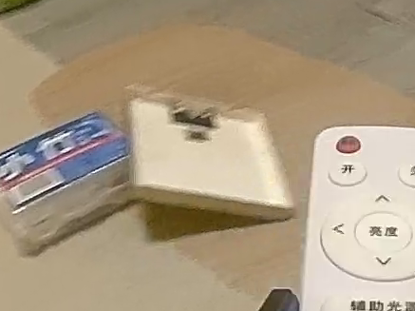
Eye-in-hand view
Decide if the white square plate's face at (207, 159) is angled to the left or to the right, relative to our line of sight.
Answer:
To the right
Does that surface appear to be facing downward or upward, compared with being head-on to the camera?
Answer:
Upward
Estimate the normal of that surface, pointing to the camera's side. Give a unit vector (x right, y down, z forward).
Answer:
(0.27, -0.81, -0.52)
